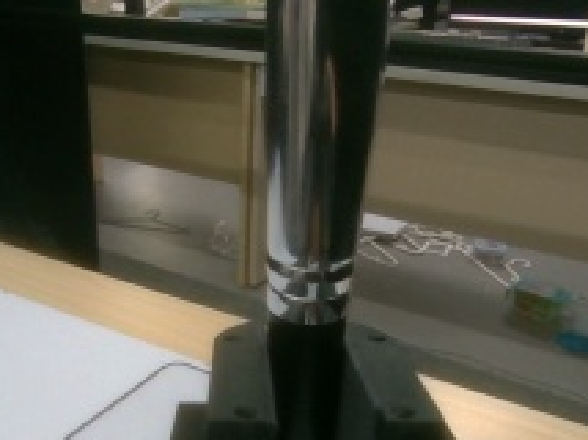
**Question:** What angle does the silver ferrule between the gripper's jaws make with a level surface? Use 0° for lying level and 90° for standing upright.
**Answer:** 87°

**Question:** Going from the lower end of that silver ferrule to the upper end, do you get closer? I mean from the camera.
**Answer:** yes

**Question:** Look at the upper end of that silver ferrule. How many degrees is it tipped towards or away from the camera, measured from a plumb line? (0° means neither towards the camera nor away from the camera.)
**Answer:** 2° towards the camera

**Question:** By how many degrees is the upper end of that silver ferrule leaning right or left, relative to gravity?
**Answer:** 2° left

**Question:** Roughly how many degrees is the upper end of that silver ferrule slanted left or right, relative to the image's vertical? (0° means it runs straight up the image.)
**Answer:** 4° right

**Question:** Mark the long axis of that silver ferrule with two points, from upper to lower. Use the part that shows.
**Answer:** <329, 0> and <308, 323>

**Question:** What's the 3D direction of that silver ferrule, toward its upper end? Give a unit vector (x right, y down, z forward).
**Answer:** (0.03, -0.92, -0.39)

